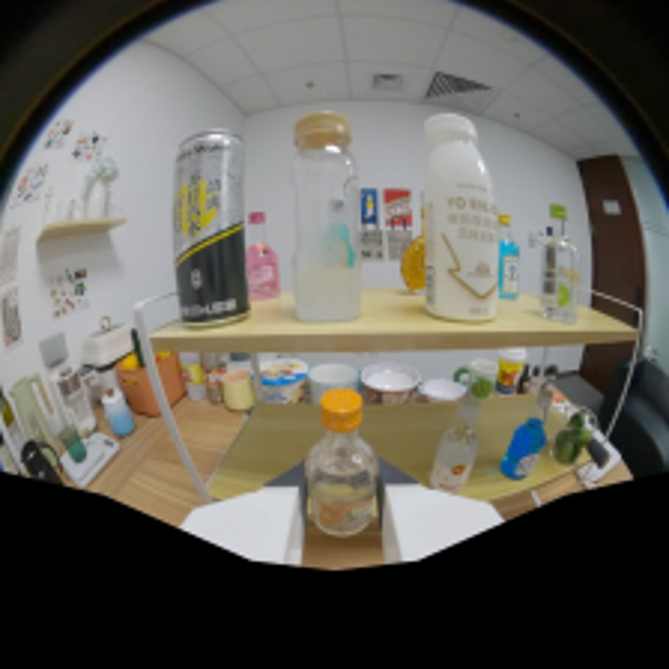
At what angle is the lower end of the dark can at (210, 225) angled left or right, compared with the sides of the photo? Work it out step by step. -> Ends: lower (221, 323); upper (212, 130)
Result: right by 3 degrees
